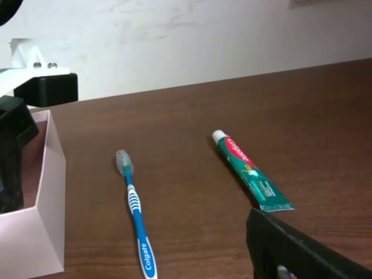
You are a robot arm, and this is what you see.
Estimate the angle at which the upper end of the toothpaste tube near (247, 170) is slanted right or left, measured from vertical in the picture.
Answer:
40 degrees left
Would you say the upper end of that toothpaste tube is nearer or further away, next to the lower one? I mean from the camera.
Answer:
further away
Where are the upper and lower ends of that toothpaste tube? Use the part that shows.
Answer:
(215, 132) and (284, 214)
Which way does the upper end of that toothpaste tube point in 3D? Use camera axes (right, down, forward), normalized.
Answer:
x=-0.36, y=-0.57, z=0.74
